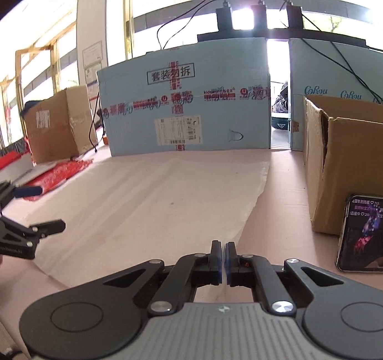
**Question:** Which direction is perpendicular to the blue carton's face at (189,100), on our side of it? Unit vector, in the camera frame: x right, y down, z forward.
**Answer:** x=-0.30, y=0.43, z=-0.85

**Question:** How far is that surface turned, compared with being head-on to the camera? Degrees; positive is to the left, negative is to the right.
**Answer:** 19

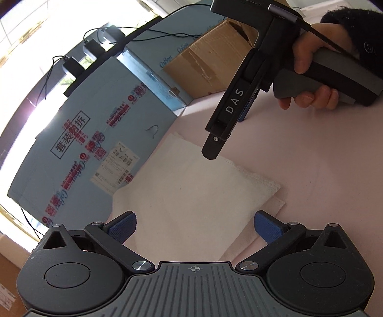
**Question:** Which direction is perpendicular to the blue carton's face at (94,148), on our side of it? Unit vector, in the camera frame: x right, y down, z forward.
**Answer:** x=0.53, y=0.00, z=-0.85

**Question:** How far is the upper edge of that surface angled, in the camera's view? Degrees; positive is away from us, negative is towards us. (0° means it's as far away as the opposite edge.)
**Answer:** 3

